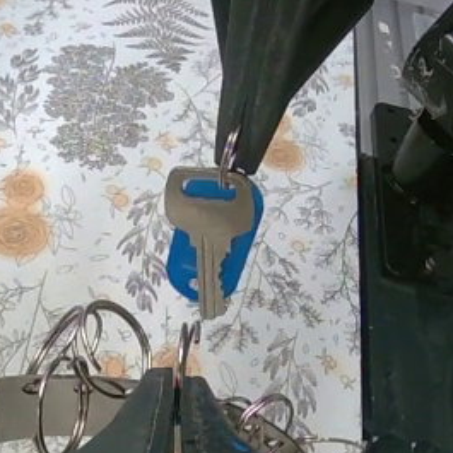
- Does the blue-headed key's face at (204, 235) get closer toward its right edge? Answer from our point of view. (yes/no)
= Yes
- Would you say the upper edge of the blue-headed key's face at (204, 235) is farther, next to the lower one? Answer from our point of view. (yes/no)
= No
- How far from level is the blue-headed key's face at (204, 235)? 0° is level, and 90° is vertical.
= 82°
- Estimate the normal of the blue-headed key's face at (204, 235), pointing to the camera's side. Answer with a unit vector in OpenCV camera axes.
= [-0.16, 0.58, -0.80]
